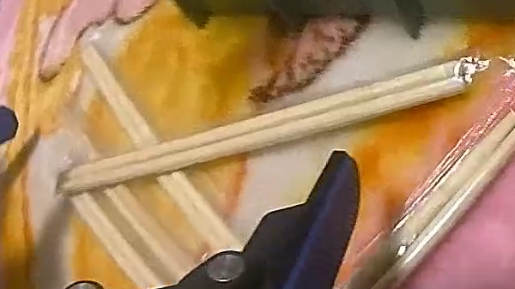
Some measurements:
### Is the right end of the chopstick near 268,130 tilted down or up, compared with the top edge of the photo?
Up.

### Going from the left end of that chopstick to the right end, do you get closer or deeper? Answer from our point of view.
Closer.

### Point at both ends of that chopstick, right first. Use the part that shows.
483,70 and 57,184

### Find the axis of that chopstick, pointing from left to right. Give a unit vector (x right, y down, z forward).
[0.83, -0.22, -0.52]

